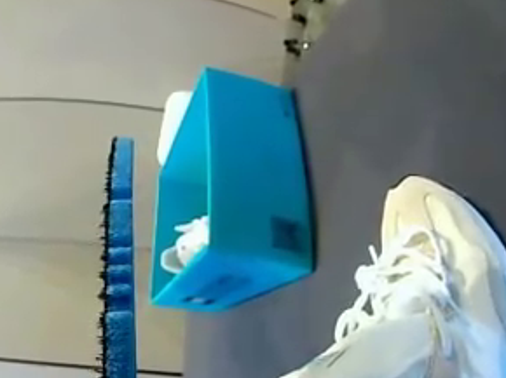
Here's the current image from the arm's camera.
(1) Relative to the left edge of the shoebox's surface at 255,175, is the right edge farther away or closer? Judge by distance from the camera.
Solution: farther away
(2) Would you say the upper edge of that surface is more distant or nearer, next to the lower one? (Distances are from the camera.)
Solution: more distant
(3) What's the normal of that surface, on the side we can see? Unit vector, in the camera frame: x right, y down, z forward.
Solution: (0.43, -0.45, -0.78)
